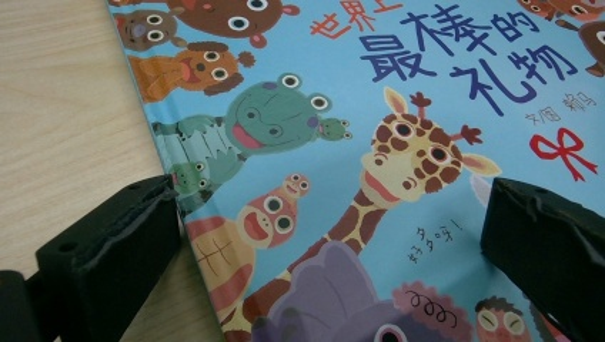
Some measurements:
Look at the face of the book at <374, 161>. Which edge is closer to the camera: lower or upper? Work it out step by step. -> Normal (right, down, forward): [0.10, -0.45, -0.89]
Result: Lower.
